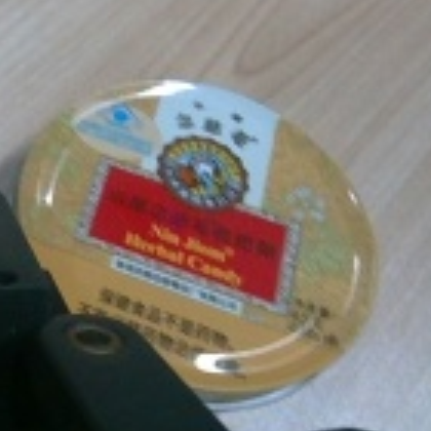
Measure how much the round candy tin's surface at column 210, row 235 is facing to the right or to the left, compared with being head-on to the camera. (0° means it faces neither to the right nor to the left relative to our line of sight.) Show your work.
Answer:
Normal (right, down, forward): x=0.39, y=-0.43, z=-0.82
Result: to the right by 25°
